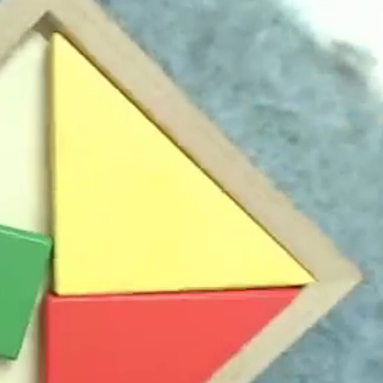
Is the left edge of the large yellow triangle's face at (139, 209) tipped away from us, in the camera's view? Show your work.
Normal (right, down, forward): (0.32, 0.01, -0.95)
Result: No
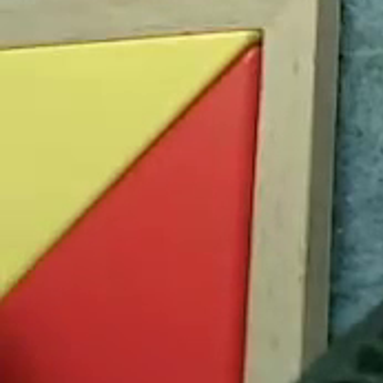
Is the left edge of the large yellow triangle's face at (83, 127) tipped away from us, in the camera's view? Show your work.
Normal (right, down, forward): (-0.52, -0.07, -0.85)
Result: Yes
